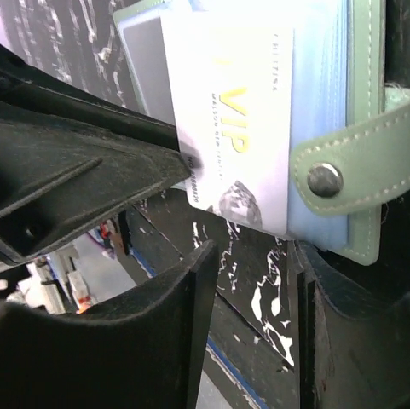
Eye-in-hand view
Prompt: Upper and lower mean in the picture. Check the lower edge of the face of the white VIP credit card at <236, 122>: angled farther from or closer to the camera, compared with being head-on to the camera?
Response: farther from the camera

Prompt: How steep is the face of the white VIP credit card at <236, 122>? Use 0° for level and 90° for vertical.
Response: 16 degrees

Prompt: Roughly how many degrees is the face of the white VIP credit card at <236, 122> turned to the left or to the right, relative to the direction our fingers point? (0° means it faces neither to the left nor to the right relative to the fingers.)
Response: to the left by 33 degrees

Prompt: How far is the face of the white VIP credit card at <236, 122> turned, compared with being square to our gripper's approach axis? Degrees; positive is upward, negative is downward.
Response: 19

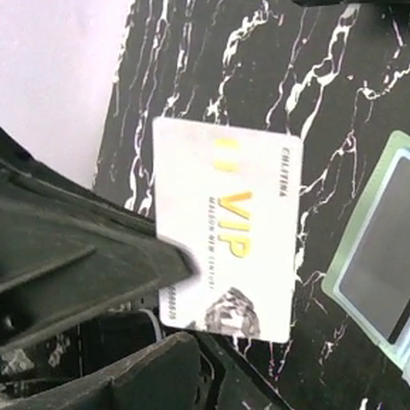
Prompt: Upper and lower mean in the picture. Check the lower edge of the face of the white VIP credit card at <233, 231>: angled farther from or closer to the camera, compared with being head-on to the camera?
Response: farther from the camera

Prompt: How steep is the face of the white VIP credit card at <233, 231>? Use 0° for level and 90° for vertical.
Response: 47 degrees

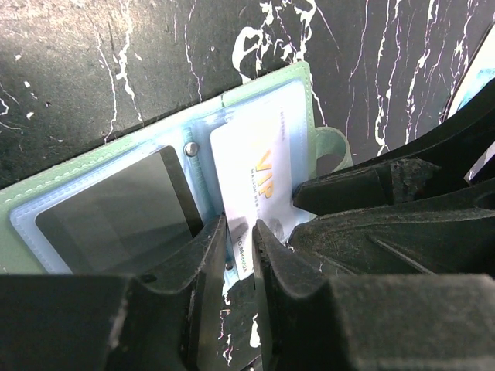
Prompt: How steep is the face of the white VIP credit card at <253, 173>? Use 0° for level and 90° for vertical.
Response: 3 degrees

